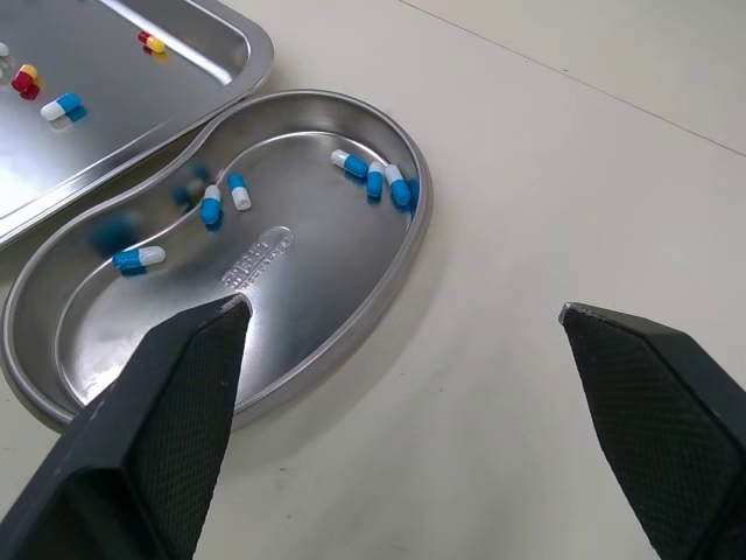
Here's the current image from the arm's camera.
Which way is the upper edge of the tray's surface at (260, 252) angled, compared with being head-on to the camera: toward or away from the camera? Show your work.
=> Normal (right, down, forward): x=0.02, y=-0.51, z=-0.86
Result: away from the camera
